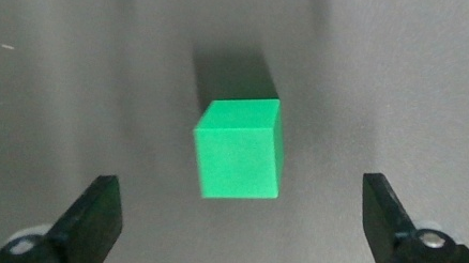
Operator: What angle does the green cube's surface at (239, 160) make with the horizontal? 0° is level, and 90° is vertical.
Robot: 8 degrees
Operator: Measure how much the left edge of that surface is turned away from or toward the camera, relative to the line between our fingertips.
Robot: away by 6 degrees
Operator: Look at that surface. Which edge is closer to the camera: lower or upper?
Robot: upper
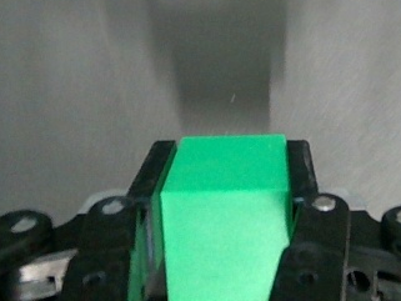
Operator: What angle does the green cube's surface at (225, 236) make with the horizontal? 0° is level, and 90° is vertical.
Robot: 13 degrees
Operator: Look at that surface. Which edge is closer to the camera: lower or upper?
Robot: upper
